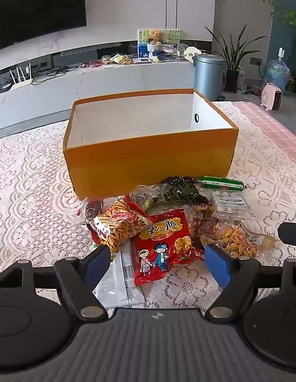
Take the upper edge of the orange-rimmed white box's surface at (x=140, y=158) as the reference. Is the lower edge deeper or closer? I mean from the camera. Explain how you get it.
Normal (right, down, forward): [0.20, 0.69, -0.70]
Result: Deeper

